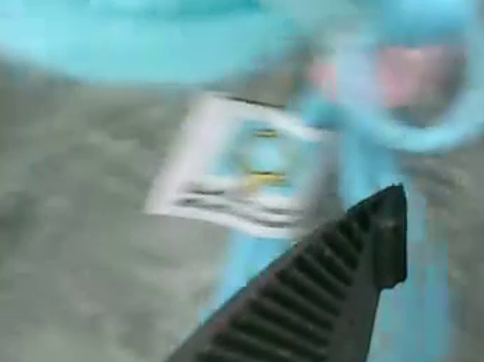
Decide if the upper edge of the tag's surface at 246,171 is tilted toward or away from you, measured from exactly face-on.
Away

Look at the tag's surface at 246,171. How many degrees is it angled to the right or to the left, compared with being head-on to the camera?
Left by 9°

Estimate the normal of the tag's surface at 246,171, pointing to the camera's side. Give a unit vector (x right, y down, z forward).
(-0.16, -0.24, -0.96)

